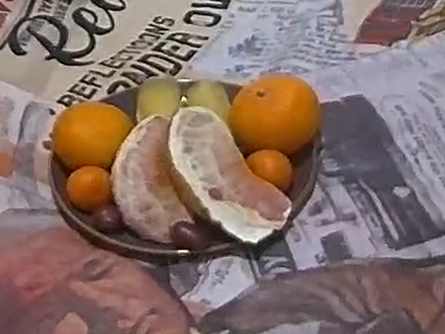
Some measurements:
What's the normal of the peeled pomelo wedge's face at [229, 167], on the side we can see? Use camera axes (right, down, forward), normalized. x=0.32, y=-0.51, z=-0.80
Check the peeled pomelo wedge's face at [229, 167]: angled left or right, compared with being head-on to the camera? Right.
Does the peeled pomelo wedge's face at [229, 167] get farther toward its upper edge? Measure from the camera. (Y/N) Y
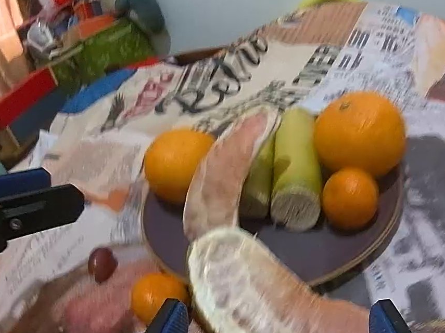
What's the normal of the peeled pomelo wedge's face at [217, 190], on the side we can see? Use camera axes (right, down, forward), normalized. x=-0.49, y=-0.18, z=-0.85
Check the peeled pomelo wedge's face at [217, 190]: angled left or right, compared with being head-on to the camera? Left.
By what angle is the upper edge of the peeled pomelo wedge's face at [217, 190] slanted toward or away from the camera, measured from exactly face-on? 8 degrees away.
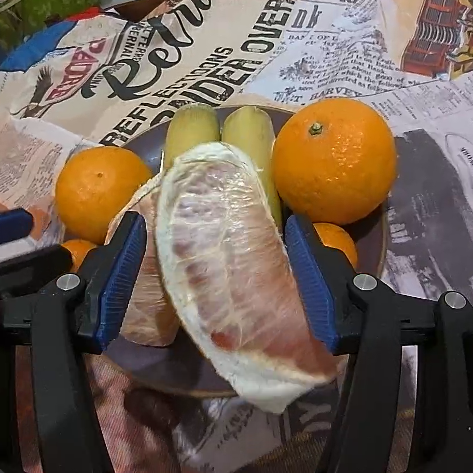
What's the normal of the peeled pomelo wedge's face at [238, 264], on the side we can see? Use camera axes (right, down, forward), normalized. x=0.19, y=-0.21, z=-0.96
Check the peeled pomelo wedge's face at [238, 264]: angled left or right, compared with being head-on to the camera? Right.
